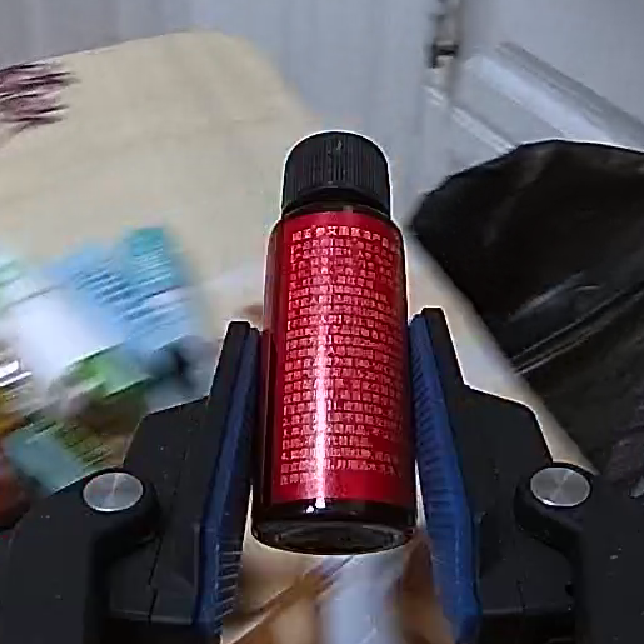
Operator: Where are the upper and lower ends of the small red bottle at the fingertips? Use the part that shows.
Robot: (327, 132) and (341, 555)
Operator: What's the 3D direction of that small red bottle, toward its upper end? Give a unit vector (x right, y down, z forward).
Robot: (-0.02, -0.85, 0.53)
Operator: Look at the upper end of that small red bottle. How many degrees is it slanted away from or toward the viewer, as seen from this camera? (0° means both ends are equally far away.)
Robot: 33° away.
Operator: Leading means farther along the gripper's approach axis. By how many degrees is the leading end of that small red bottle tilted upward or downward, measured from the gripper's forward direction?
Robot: 30° up.
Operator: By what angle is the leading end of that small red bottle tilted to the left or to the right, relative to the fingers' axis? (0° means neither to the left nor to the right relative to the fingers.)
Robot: 1° left.
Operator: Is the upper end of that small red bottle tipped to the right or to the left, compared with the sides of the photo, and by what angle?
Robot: 2° left.
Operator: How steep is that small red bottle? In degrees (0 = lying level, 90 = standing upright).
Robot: 9°.
